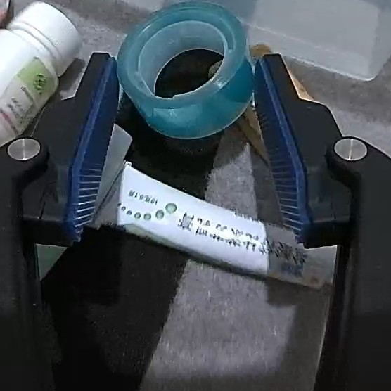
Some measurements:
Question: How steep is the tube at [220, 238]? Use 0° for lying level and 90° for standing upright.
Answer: 2 degrees

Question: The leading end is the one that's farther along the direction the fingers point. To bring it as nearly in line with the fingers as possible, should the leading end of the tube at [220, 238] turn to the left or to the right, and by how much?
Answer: Turn it 66 degrees right

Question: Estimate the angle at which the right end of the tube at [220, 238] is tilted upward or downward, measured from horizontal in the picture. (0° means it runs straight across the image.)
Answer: 21 degrees down

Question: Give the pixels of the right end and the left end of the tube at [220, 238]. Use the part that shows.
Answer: [333, 274] and [111, 189]

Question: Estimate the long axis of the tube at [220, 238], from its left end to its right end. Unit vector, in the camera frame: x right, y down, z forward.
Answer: [0.91, 0.40, -0.13]

